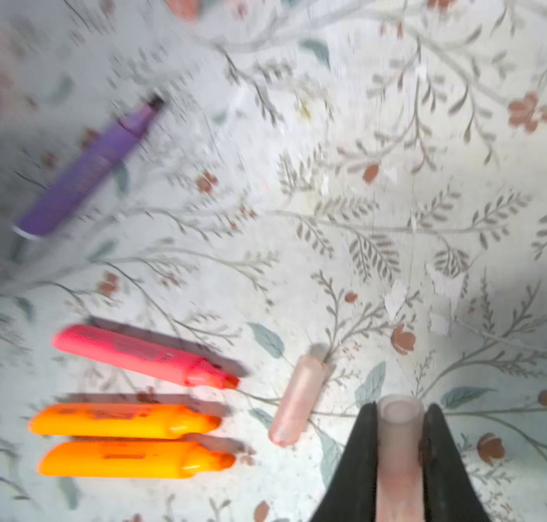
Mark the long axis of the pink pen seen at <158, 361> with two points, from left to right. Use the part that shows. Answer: <58, 331> and <237, 384>
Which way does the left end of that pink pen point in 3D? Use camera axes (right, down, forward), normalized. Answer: x=-0.80, y=-0.15, z=0.58
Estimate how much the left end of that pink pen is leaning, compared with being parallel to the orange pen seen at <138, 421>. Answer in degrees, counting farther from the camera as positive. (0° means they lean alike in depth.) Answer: -3
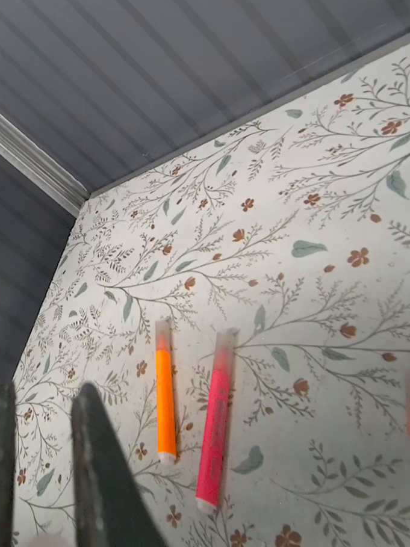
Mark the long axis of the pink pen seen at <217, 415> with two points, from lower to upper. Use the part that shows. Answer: <206, 514> and <226, 329>
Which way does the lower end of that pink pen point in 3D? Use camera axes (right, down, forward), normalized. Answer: x=-0.16, y=0.84, z=-0.51
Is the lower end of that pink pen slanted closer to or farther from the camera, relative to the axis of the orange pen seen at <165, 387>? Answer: Farther from the camera.
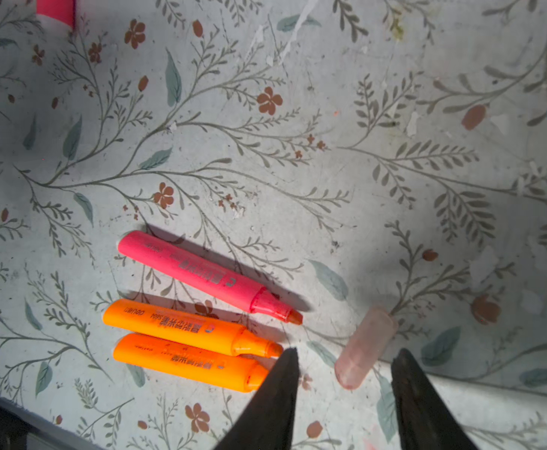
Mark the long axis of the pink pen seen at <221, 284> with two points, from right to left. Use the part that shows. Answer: <302, 320> and <121, 238>
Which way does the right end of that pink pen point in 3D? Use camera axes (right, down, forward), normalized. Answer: x=0.84, y=0.31, z=-0.45
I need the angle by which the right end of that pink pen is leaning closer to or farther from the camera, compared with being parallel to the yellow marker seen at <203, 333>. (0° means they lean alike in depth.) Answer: Farther from the camera by 6°.
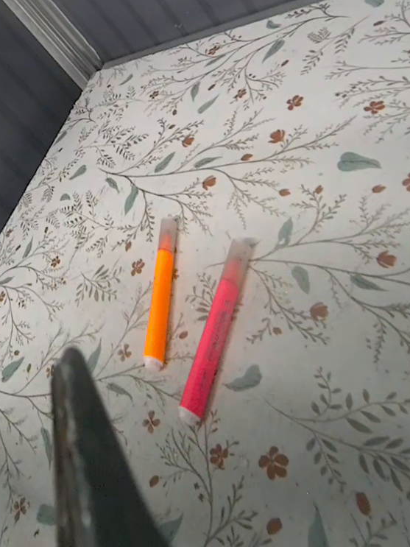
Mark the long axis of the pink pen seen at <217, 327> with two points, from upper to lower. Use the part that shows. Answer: <244, 238> and <187, 423>
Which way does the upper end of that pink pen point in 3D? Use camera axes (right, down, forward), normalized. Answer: x=0.34, y=-0.86, z=0.38
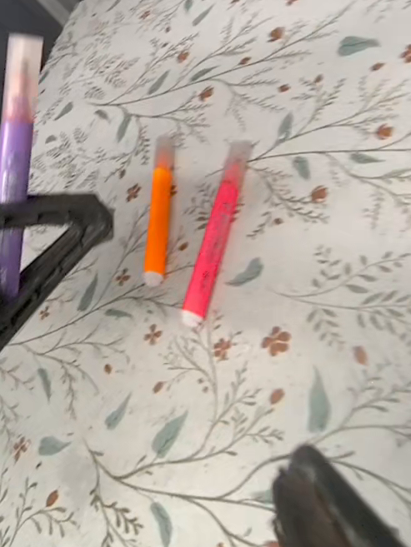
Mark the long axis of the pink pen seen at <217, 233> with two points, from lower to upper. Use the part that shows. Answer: <189, 327> and <243, 141>
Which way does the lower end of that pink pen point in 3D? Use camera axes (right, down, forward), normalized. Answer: x=-0.29, y=0.89, z=-0.35
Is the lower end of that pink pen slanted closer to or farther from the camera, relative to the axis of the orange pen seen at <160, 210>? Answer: Farther from the camera.
